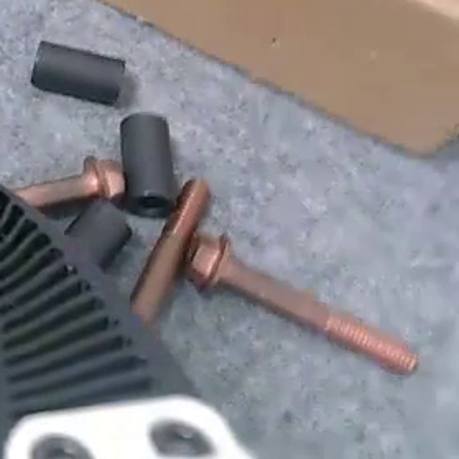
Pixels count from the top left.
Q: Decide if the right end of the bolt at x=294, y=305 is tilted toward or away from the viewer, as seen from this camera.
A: Away
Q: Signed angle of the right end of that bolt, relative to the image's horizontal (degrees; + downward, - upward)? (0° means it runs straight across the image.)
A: 27
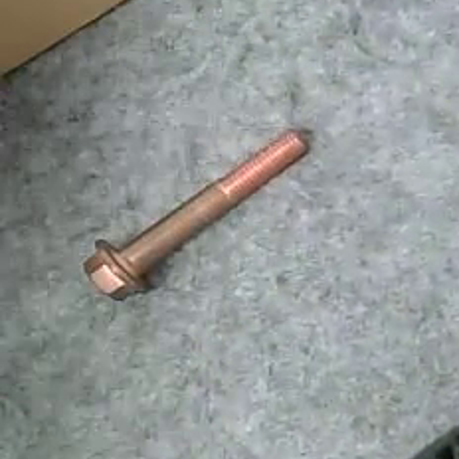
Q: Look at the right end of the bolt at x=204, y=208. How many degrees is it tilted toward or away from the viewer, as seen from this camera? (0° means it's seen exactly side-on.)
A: Toward by 4°
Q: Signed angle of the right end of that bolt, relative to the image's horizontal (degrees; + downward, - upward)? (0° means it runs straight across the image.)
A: -36
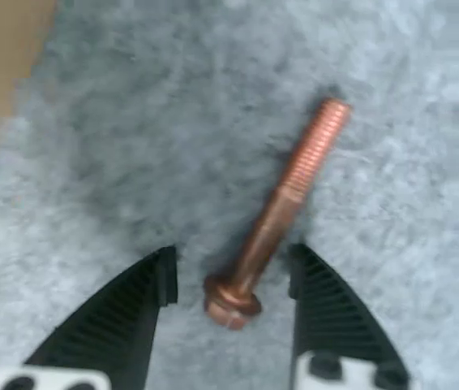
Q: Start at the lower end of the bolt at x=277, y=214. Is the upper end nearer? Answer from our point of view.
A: Yes
